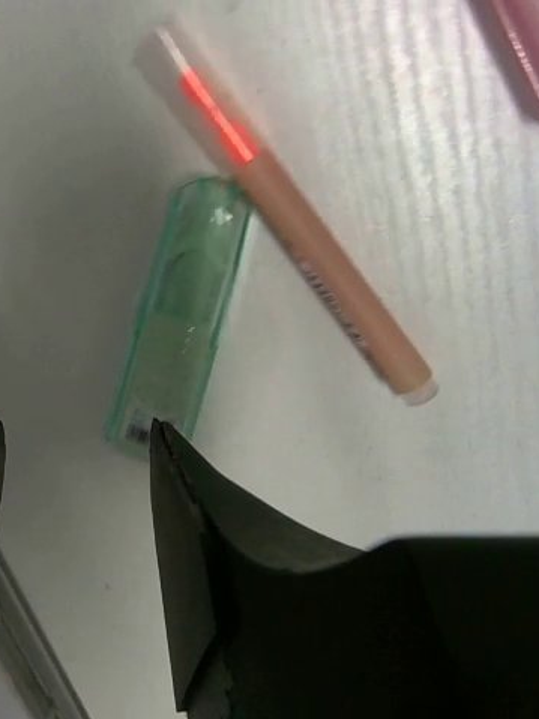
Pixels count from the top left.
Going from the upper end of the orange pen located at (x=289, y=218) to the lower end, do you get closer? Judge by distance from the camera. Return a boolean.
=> False
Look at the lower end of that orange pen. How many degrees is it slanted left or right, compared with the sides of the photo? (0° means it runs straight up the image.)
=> Right by 37 degrees.
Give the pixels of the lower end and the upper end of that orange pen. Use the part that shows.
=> (x=425, y=401) and (x=150, y=35)
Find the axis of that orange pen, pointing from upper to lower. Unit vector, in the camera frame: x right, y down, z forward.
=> [0.58, 0.74, 0.34]
